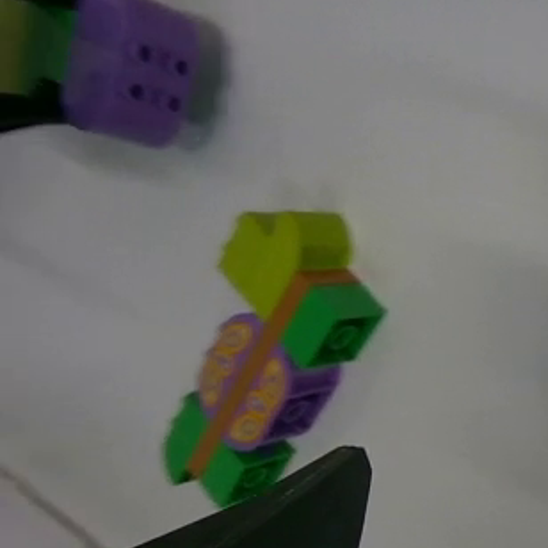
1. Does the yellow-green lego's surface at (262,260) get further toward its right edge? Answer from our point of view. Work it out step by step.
Normal (right, down, forward): [-0.75, 0.03, -0.66]
Result: no
